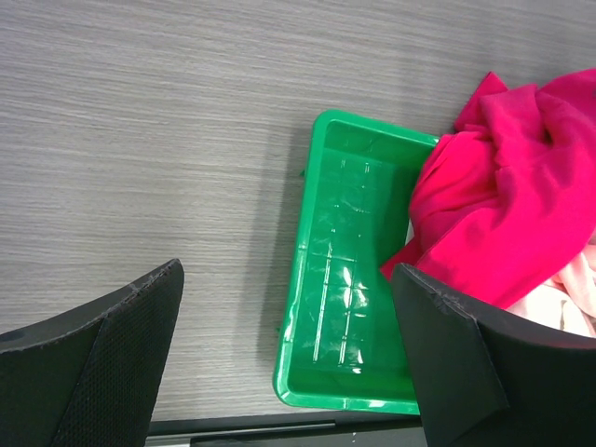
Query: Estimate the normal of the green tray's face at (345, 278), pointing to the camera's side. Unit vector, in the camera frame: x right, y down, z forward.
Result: (0.23, -0.10, -0.97)
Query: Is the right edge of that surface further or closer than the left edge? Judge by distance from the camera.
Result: further
